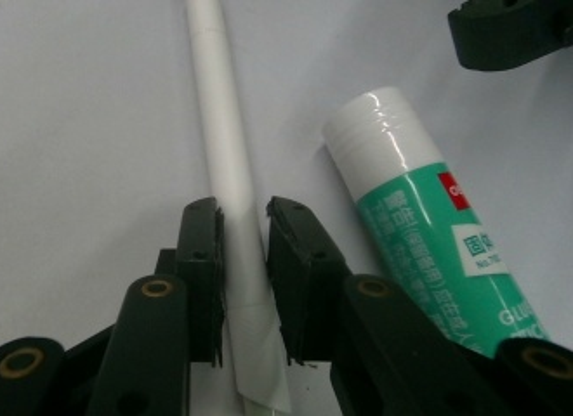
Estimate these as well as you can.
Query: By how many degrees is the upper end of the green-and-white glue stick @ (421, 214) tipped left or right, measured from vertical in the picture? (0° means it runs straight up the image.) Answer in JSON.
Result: {"direction": "left", "degrees": 32}
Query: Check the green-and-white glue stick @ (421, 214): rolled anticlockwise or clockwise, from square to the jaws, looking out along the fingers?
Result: anticlockwise
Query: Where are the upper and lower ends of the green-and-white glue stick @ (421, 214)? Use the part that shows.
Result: (351, 100) and (505, 350)
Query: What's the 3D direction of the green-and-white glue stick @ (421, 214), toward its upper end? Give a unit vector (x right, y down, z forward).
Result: x=-0.41, y=-0.87, z=0.25
